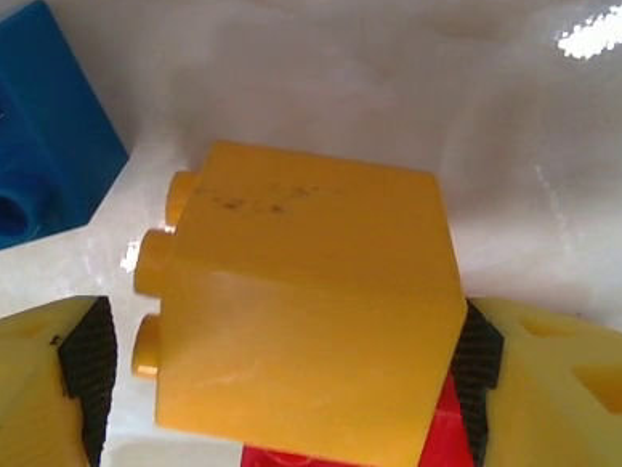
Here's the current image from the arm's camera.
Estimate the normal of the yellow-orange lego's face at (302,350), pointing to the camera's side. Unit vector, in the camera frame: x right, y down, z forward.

x=-0.05, y=0.55, z=-0.83

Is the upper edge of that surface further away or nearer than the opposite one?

nearer

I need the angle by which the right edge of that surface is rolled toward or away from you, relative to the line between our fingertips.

toward me by 6°

